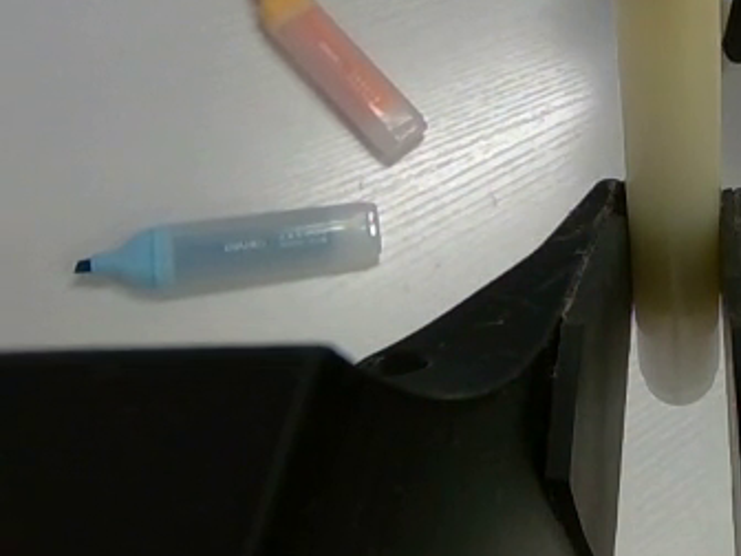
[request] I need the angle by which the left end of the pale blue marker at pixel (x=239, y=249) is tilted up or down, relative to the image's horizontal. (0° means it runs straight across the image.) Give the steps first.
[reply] Ends: left (x=75, y=270); right (x=379, y=231)
Result: 7° down
